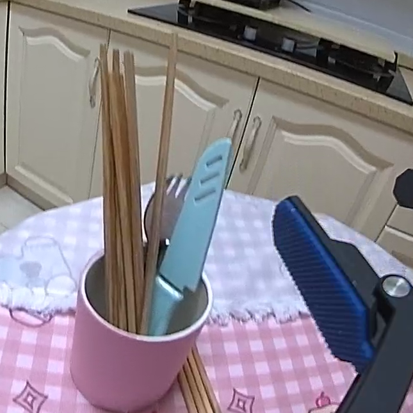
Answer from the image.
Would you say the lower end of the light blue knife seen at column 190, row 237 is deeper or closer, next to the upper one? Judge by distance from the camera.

deeper

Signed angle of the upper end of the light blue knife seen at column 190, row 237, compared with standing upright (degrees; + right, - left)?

0

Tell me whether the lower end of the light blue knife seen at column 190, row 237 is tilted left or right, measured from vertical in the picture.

left

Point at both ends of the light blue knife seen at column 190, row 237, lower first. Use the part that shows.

column 152, row 336 and column 222, row 136

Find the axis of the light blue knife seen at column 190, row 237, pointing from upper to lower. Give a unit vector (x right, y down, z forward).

(-0.30, 0.94, 0.16)

